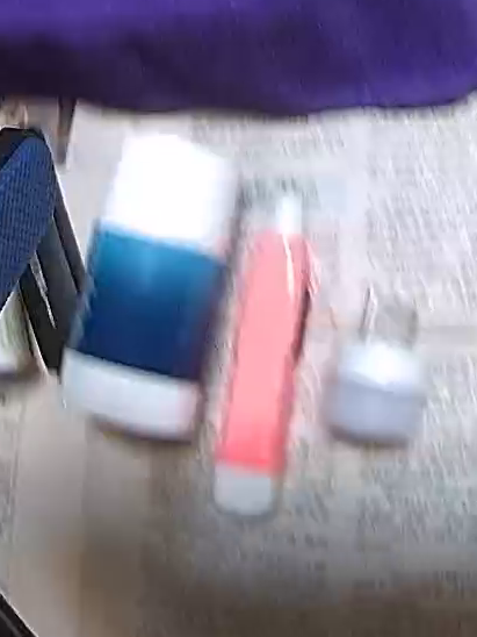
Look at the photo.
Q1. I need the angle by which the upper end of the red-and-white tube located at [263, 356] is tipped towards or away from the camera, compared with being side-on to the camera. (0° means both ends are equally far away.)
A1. 0 degrees

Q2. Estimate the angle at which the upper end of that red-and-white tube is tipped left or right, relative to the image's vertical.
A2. 7 degrees right

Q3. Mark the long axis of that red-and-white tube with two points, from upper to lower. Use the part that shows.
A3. [284, 194] and [244, 515]

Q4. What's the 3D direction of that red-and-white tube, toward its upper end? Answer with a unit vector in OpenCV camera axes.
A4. x=0.15, y=-0.99, z=0.04

